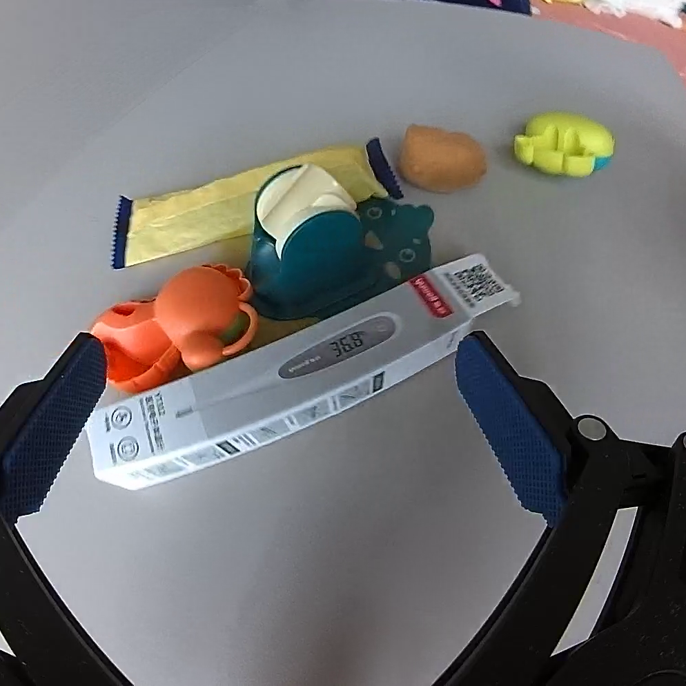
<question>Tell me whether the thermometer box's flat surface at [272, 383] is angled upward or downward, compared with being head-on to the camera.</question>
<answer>Upward</answer>
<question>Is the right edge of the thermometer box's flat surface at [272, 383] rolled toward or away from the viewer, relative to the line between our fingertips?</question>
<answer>Toward the viewer</answer>
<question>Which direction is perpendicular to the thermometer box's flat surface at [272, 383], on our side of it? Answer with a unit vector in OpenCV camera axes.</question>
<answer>(-0.05, -0.44, -0.90)</answer>
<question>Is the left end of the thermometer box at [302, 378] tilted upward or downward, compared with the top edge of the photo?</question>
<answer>Downward</answer>
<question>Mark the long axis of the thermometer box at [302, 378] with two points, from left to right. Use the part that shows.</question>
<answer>[90, 462] and [503, 267]</answer>
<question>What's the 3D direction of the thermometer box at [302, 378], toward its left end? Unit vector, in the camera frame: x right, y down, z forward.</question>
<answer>(-0.88, 0.44, -0.16)</answer>
